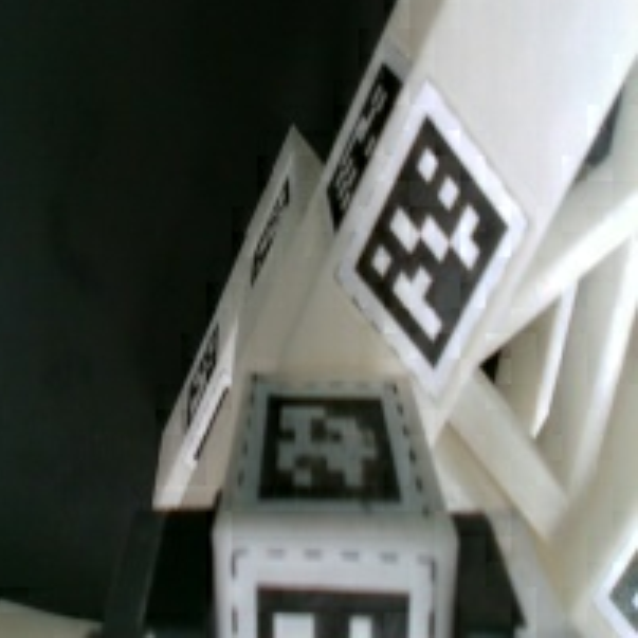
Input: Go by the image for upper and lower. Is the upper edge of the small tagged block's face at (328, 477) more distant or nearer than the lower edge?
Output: More distant
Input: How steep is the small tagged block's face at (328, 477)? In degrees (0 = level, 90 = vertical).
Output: 89 degrees
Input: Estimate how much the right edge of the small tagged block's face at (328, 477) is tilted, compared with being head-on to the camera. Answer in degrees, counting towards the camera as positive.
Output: -2
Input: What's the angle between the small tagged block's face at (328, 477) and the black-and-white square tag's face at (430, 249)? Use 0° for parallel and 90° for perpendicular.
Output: 89 degrees
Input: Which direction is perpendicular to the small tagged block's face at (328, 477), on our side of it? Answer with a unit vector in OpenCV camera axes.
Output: [0.01, -0.93, -0.37]
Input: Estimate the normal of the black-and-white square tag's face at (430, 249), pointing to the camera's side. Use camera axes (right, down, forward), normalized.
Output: [0.07, 0.38, -0.92]
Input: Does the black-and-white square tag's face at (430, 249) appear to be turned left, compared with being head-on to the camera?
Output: No
